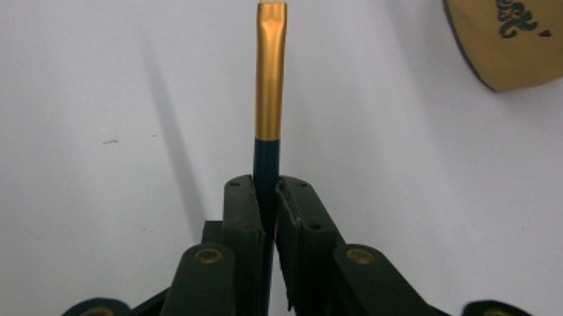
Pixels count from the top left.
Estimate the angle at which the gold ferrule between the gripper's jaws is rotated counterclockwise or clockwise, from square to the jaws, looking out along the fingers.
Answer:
Clockwise by 1 degree.
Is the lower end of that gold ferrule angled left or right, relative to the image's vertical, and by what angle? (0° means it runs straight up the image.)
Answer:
Left by 2 degrees.
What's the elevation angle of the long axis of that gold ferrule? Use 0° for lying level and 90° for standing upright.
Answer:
23 degrees.
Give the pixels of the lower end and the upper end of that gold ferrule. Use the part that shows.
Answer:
(267, 140) and (273, 3)
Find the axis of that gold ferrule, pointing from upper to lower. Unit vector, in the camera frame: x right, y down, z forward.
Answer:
(-0.05, 0.97, 0.23)
